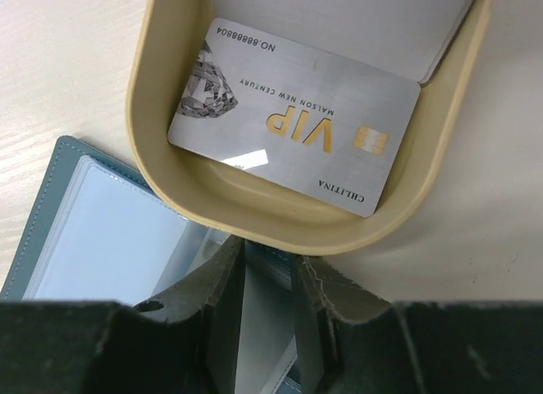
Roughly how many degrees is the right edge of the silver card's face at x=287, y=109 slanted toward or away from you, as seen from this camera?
6 degrees toward
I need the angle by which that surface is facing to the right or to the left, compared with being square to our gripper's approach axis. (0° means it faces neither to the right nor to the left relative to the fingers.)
12 degrees left
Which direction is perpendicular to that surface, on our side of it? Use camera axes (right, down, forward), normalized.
x=-0.15, y=0.11, z=-0.98
